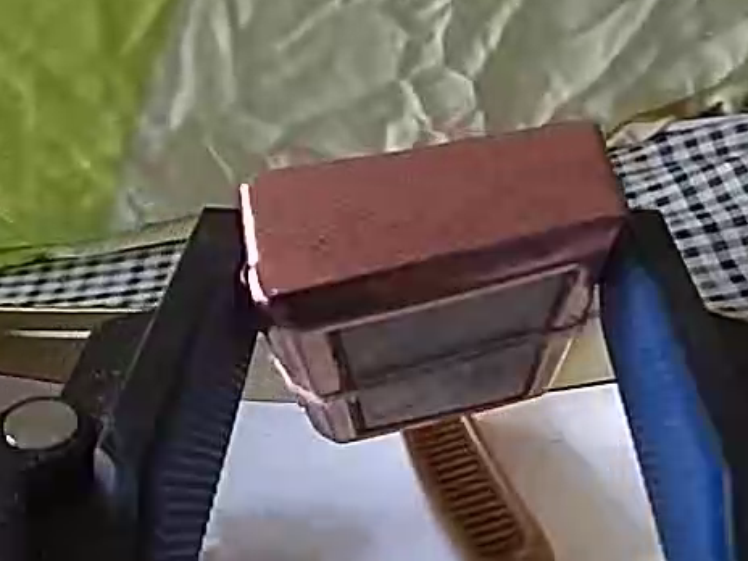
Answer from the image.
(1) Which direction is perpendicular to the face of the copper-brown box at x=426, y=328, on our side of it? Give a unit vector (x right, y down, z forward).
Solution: x=0.20, y=0.80, z=-0.56
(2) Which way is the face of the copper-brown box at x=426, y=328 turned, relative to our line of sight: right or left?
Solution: Right.
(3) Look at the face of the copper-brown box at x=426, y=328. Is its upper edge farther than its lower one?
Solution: No.
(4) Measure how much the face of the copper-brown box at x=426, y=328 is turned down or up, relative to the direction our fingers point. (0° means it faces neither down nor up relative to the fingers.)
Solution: Down by 23 deg.
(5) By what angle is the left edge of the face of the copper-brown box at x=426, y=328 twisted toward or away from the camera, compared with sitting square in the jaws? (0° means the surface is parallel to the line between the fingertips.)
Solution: Toward by 13 deg.
